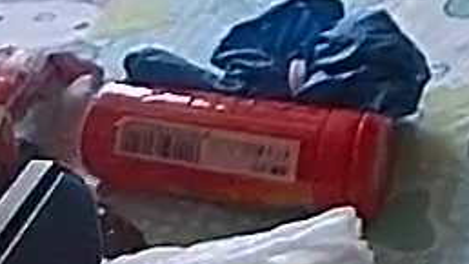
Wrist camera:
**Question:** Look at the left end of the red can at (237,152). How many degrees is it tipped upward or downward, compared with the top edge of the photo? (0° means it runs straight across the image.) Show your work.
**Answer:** Ends: left (79,137); right (396,163)
Result: 5° upward.

